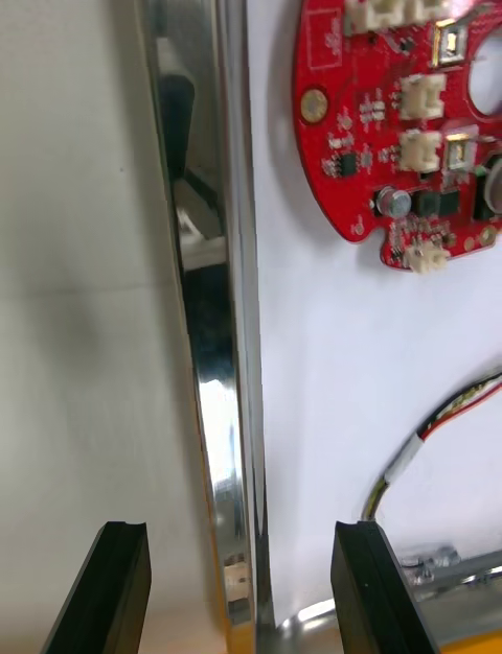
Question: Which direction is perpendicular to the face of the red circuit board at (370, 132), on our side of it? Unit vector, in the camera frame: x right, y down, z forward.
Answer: x=0.19, y=0.39, z=-0.90

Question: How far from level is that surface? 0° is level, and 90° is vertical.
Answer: 5°

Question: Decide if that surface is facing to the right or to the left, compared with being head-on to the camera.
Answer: to the right

